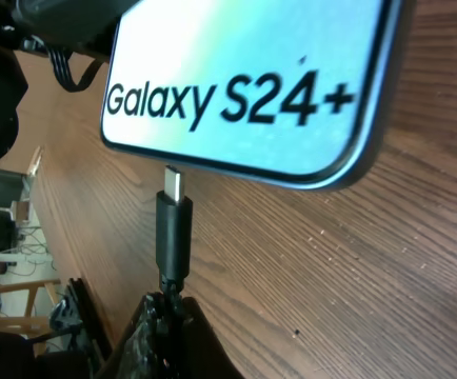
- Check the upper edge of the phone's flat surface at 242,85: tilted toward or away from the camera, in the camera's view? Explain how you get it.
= Normal (right, down, forward): (-0.62, -0.08, -0.78)
Result: away
